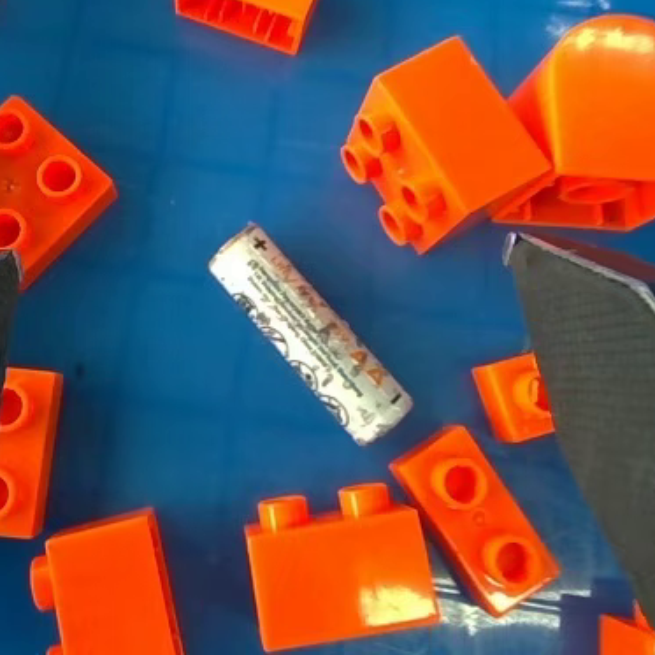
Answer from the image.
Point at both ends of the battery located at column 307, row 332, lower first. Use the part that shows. column 390, row 429 and column 229, row 241
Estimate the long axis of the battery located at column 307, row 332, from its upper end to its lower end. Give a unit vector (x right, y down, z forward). [0.65, 0.76, 0.03]
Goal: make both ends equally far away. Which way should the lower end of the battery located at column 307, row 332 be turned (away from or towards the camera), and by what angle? turn it 1 degree towards the camera
